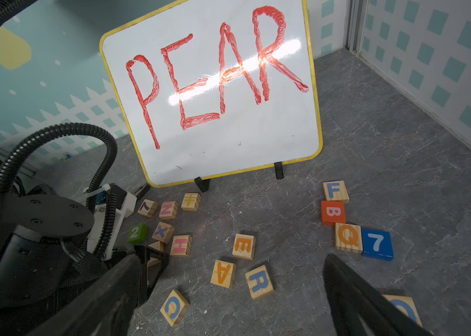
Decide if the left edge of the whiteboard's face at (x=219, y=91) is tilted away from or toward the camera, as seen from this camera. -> Away.
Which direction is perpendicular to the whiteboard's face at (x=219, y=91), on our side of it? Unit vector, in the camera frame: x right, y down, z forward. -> x=-0.17, y=0.30, z=-0.94
